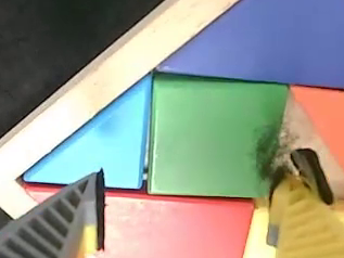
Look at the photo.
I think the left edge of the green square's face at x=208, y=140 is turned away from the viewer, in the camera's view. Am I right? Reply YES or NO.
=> NO
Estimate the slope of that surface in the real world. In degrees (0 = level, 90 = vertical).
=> 2 deg
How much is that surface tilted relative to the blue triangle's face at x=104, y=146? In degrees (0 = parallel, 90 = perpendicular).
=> 1 deg
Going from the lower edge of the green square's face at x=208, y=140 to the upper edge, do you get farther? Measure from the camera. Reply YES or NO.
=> NO
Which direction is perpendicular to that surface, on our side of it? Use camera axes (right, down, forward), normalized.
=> x=0.08, y=0.47, z=-0.88
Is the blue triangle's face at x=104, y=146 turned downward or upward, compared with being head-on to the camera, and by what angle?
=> 31 deg downward
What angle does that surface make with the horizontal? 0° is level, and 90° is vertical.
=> 0 deg
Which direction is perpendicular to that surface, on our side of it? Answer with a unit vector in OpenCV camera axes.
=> x=0.07, y=0.49, z=-0.87
